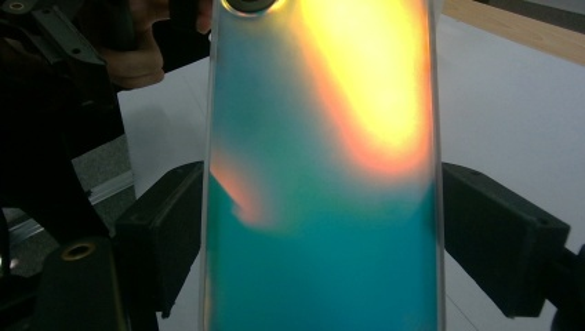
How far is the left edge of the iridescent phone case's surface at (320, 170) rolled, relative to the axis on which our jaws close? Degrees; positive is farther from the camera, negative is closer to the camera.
2

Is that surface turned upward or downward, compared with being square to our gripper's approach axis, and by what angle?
up by 25 deg

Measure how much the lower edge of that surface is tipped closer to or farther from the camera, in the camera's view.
closer by 7 deg

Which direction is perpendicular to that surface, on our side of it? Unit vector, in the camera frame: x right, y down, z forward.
[-0.03, -0.13, -0.99]

